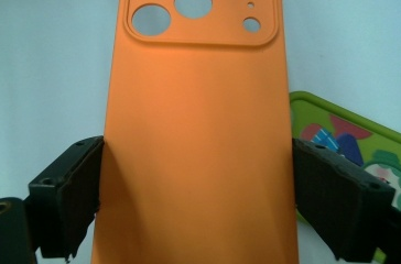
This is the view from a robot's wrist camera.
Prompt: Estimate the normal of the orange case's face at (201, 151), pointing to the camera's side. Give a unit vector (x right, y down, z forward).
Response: (0.09, -0.19, -0.98)

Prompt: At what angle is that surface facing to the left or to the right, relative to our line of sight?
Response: right by 5 degrees

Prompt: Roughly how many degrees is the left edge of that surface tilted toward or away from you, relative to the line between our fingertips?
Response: away by 2 degrees

